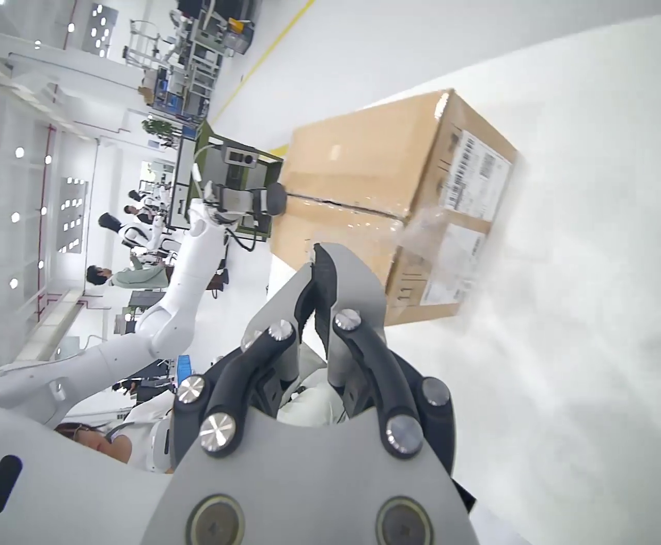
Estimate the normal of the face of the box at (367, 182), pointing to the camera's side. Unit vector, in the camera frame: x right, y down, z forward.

(-0.79, -0.04, -0.61)

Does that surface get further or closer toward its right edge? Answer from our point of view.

closer

